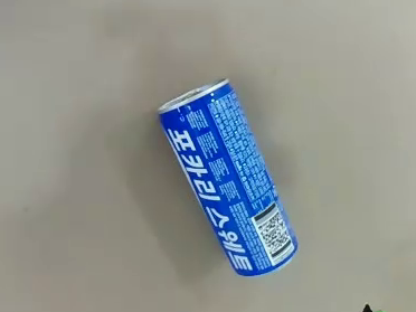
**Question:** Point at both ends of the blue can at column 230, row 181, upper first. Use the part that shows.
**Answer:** column 186, row 92 and column 272, row 270

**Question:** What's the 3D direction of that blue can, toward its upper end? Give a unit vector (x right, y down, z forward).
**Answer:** (-0.43, -0.88, -0.21)

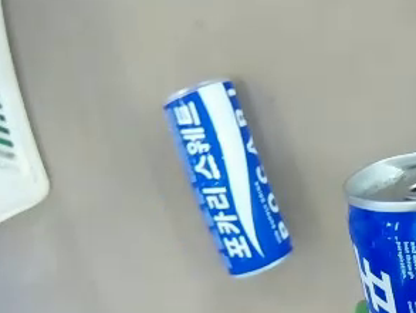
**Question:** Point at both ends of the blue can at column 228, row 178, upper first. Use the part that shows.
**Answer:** column 197, row 85 and column 263, row 269

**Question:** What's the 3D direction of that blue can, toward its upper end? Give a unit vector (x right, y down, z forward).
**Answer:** (-0.34, -0.94, -0.01)

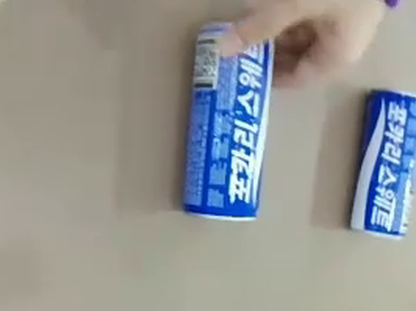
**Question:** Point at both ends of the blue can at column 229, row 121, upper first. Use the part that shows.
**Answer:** column 239, row 25 and column 218, row 218

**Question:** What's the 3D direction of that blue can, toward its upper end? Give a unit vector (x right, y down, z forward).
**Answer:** (0.10, -0.99, 0.04)

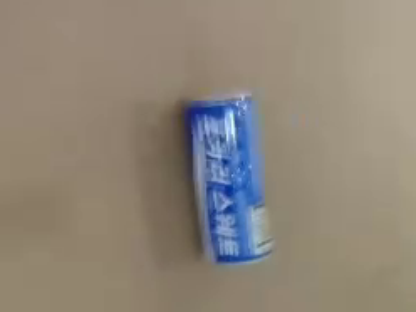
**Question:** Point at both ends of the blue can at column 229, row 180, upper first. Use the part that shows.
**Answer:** column 219, row 97 and column 239, row 263

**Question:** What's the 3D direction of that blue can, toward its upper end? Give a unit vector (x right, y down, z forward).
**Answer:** (-0.12, -0.99, -0.09)

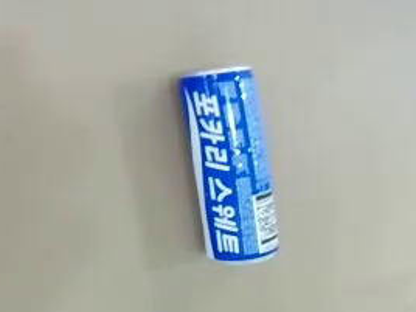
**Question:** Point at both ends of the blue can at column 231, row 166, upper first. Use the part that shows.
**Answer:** column 216, row 69 and column 242, row 263

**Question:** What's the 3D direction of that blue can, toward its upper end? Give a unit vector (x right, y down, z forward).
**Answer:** (-0.12, -0.98, -0.14)

